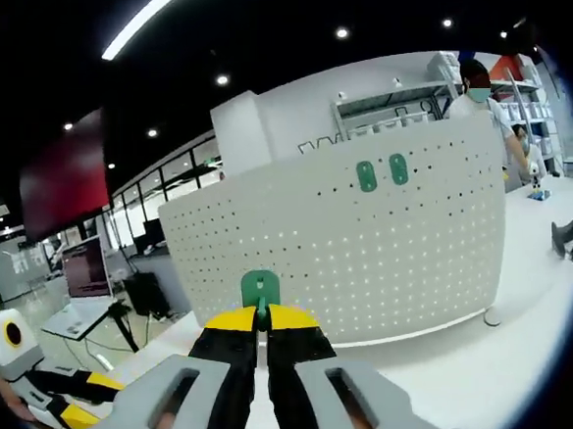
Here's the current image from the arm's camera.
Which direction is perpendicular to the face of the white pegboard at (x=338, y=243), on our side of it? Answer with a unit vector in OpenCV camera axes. [-0.30, 0.20, -0.93]
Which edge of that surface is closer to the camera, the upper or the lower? Upper.
